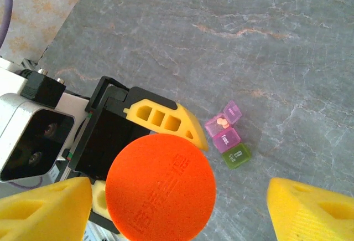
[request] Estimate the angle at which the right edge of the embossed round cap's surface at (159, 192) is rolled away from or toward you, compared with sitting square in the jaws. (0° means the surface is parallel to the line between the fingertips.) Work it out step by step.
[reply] Normal (right, down, forward): (0.00, -0.12, -0.99)
Line between the fingertips: (1.00, 0.00, -0.01)
Result: Away by 1°
